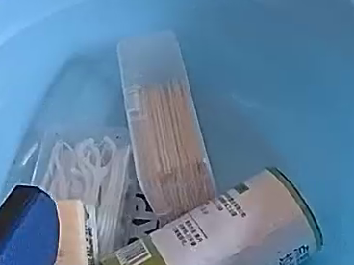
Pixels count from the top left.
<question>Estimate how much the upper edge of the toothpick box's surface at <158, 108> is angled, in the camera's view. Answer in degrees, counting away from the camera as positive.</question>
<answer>34</answer>
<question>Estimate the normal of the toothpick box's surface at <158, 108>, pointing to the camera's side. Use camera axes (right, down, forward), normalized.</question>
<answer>(-0.15, -0.52, -0.84)</answer>
